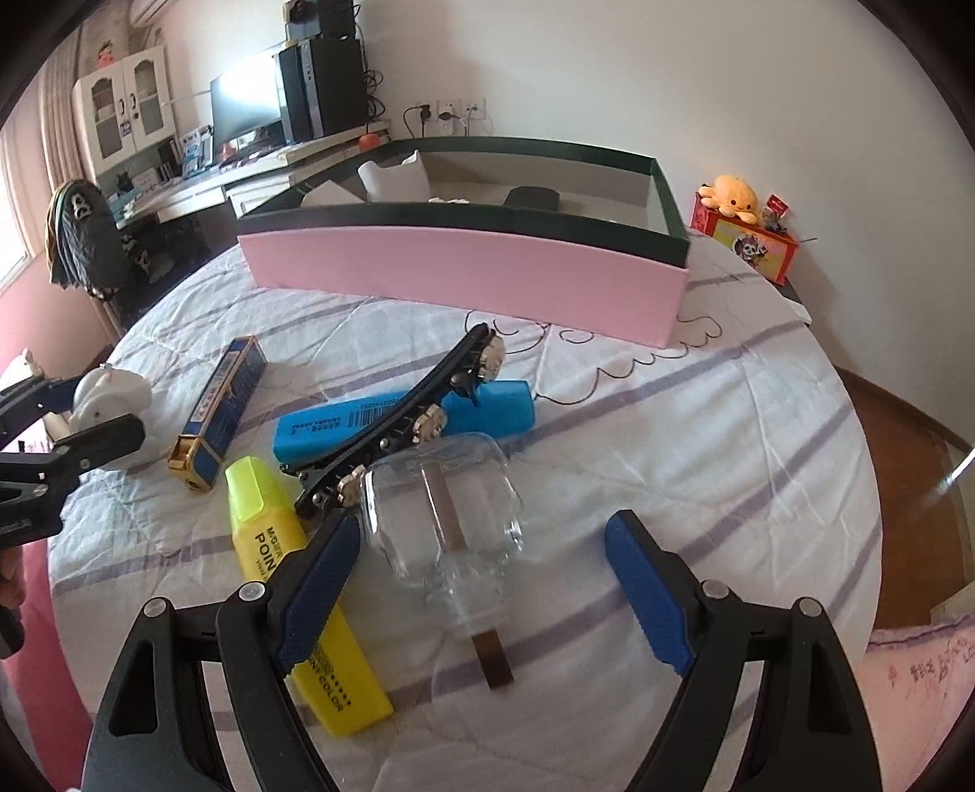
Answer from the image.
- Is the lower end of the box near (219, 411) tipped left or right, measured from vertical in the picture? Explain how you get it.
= Ends: lower (187, 486); upper (258, 338)
Result: left
